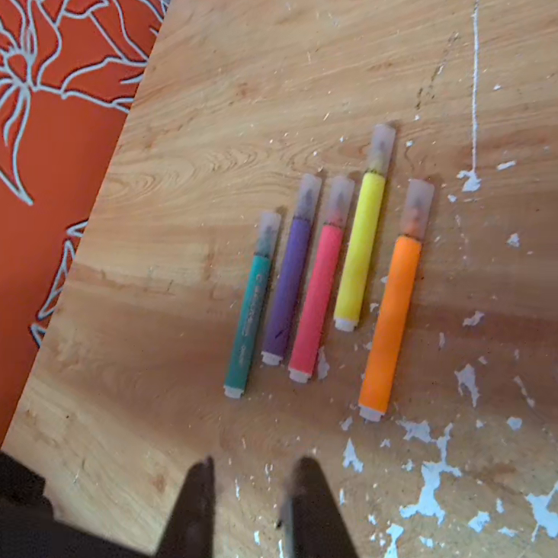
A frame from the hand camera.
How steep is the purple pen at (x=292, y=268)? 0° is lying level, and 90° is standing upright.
0°

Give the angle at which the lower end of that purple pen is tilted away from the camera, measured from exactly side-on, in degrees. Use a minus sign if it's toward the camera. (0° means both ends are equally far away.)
-13

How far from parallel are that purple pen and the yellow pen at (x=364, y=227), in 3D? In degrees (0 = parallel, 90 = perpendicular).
2°

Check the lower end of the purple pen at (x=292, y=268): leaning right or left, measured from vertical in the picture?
left

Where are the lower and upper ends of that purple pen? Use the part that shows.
(x=270, y=365) and (x=313, y=175)

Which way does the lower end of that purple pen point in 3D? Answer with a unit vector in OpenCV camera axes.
(-0.24, 0.95, -0.20)

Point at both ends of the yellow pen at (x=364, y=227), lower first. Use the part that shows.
(x=342, y=331) and (x=386, y=124)

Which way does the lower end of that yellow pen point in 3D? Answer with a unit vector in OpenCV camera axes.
(-0.27, 0.95, -0.18)

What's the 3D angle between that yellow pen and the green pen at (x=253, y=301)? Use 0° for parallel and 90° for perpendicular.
6°

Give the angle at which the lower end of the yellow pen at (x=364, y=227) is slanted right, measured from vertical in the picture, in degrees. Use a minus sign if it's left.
-12

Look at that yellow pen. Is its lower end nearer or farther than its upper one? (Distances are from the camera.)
nearer

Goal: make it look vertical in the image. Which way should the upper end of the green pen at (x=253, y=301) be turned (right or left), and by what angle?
turn it 12° left

